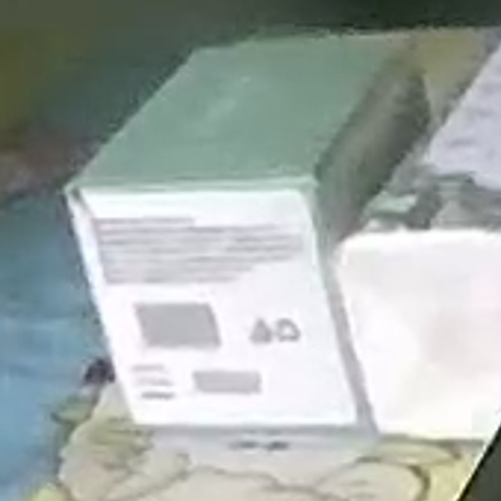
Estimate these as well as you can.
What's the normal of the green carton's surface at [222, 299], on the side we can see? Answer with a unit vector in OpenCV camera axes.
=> (-0.34, 0.44, -0.83)
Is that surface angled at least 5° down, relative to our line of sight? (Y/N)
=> Y
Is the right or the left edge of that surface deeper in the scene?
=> Left.
